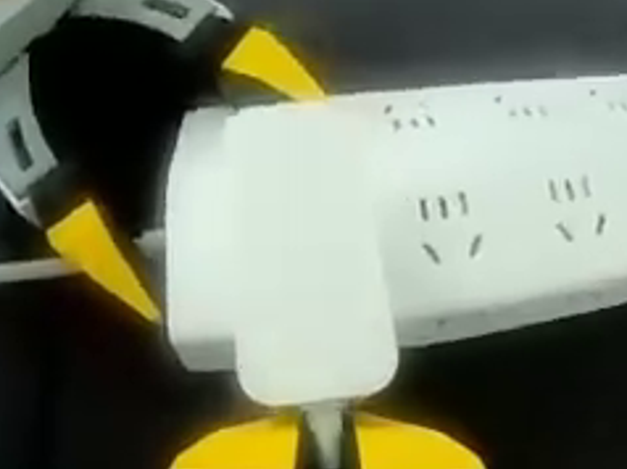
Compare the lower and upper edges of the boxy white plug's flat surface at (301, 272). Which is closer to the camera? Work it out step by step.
Normal (right, down, forward): [-0.15, -0.36, -0.92]
Result: the lower edge
